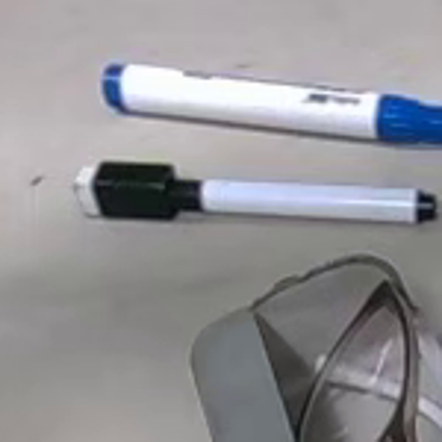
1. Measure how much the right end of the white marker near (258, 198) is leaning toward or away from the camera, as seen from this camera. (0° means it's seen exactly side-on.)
Toward by 16 degrees
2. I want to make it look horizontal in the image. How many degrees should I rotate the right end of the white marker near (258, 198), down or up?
Turn it up by 3 degrees
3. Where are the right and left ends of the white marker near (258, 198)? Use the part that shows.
(435, 208) and (75, 188)
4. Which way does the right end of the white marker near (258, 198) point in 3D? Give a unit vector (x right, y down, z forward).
[0.95, 0.03, -0.30]
